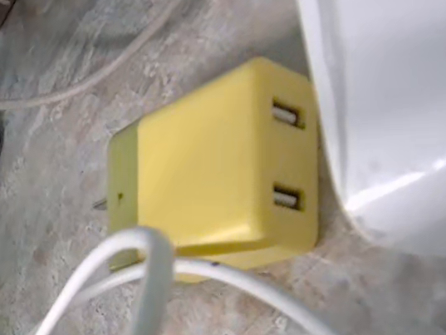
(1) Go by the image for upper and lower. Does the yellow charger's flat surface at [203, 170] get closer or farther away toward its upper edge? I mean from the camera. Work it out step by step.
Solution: Normal (right, down, forward): (-0.50, -0.23, -0.83)
Result: Farther away
